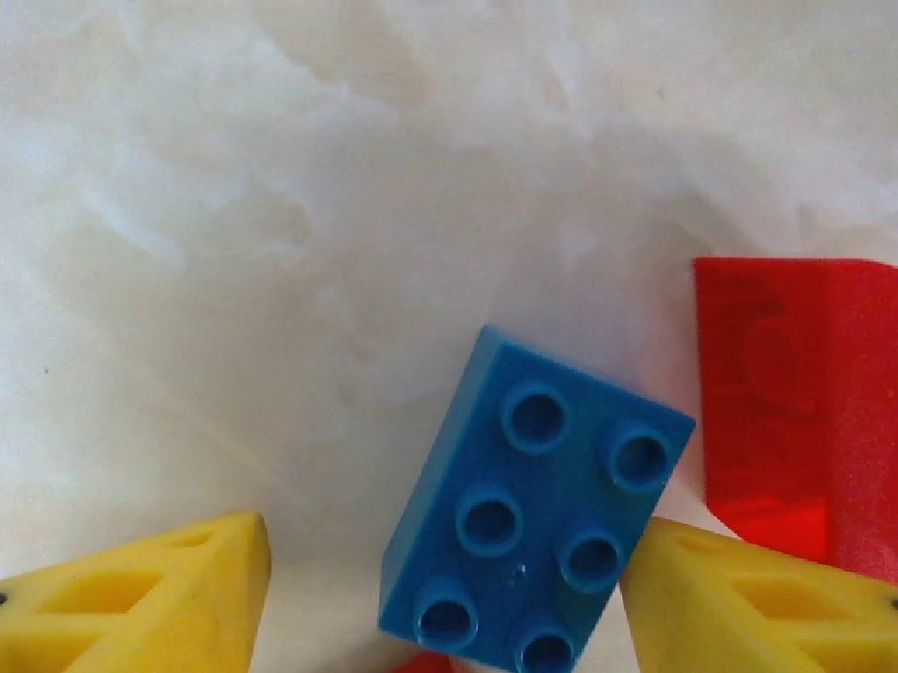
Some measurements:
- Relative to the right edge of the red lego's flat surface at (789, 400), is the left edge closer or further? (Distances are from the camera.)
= Further
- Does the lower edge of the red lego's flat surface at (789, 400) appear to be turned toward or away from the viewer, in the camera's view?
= Away
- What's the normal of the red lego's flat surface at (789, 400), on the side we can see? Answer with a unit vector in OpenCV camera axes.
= [-0.98, 0.13, -0.15]
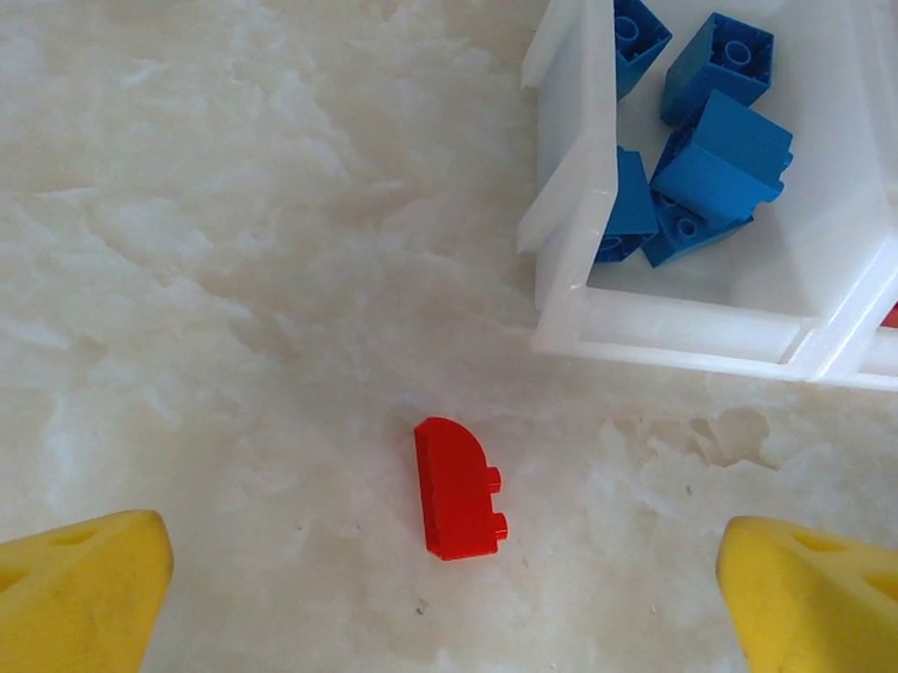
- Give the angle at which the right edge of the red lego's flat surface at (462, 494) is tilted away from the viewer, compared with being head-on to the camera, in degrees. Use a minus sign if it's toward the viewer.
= 8
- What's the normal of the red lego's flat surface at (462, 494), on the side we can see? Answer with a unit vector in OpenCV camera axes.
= [0.11, -0.26, -0.96]
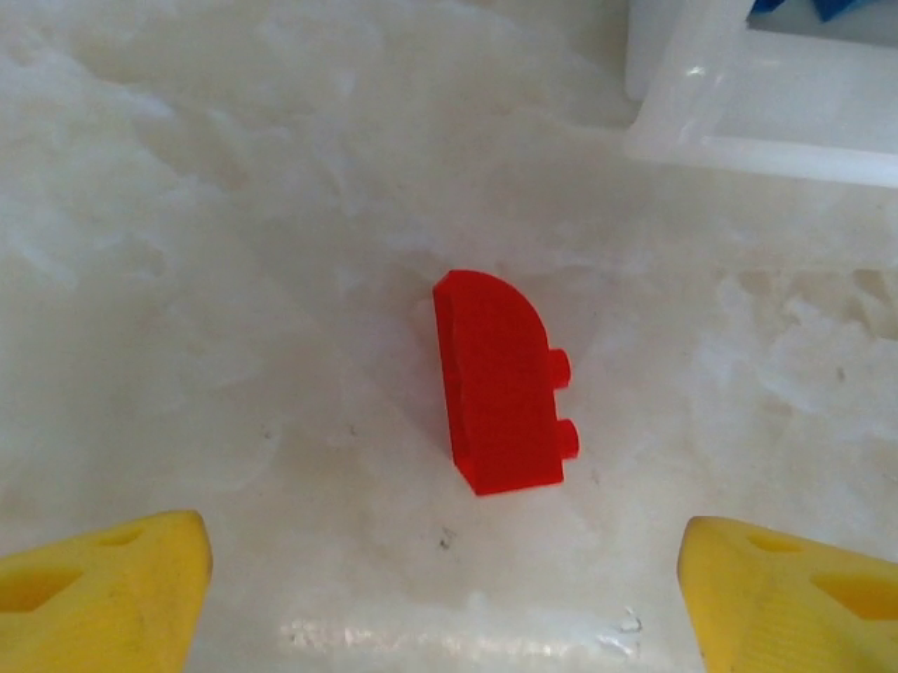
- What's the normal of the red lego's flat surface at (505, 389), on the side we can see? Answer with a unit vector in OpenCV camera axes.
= [0.05, 0.00, -1.00]
